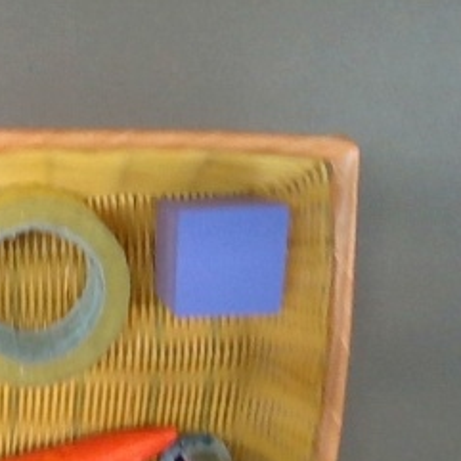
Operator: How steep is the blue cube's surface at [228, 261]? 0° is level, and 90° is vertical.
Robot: 1°
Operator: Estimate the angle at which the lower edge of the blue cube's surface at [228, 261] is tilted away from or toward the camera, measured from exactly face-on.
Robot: away by 10°
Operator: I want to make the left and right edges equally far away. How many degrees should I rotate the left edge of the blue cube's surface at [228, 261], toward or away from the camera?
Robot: turn it away from the camera by 15°
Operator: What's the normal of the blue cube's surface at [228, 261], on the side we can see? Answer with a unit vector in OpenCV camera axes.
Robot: [0.25, 0.12, -0.96]
